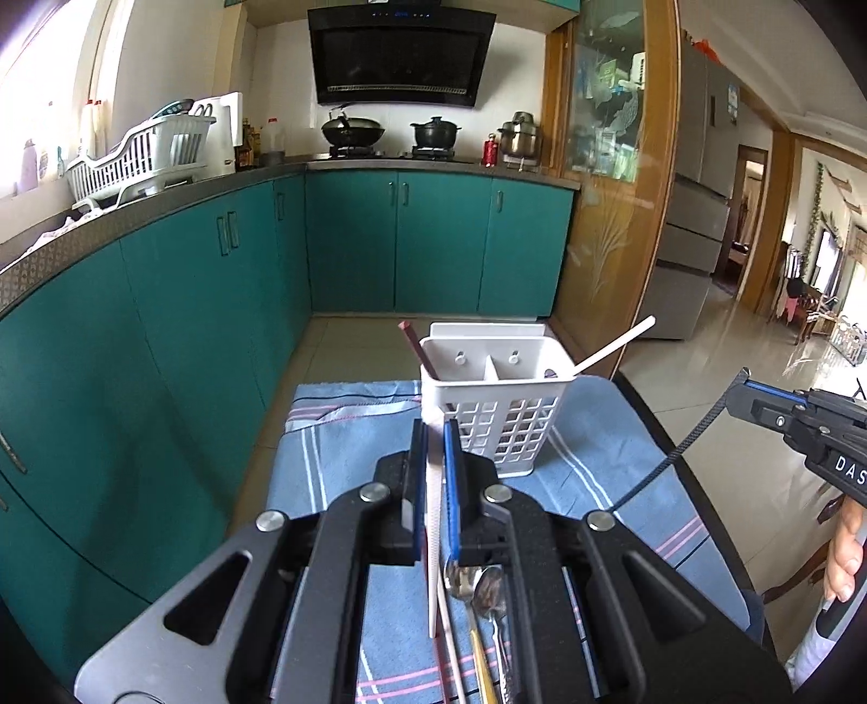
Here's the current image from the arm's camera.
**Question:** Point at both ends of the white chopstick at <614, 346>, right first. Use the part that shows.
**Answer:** <654, 318> and <572, 372>

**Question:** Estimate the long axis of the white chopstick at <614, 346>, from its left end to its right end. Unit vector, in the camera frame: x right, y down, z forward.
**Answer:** (0.49, -0.48, -0.73)

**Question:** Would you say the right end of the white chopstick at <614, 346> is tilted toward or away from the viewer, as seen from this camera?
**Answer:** toward

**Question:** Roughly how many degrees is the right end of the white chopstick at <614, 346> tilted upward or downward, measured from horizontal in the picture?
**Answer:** up by 33°

